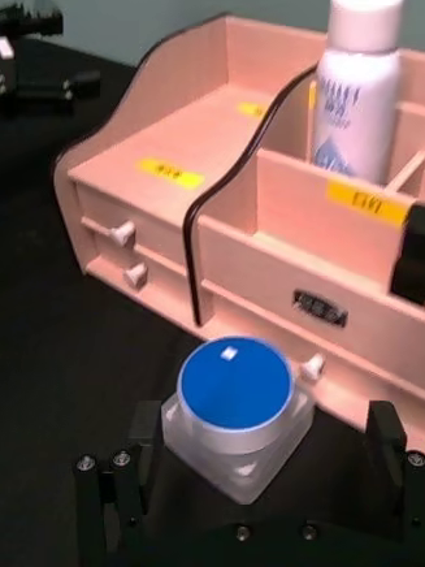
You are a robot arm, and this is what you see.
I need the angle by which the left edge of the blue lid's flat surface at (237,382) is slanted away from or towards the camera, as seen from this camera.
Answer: away by 4 degrees
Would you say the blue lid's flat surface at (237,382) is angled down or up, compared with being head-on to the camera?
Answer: up
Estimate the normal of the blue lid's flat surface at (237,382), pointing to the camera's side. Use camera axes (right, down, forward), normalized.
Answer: x=-0.09, y=-0.72, z=-0.69
